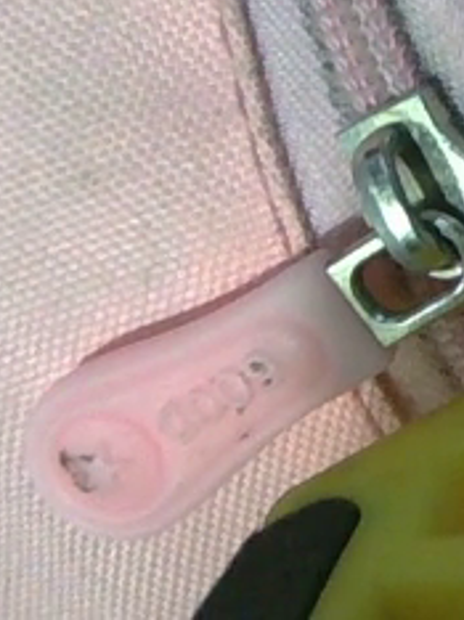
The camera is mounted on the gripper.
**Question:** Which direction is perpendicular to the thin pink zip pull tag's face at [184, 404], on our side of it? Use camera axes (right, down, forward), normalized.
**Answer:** [-0.25, 0.32, -0.92]

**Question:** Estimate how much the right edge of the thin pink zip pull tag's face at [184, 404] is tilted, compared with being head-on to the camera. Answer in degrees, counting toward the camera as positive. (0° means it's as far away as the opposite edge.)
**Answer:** 17

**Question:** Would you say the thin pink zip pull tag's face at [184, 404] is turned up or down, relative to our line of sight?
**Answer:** down

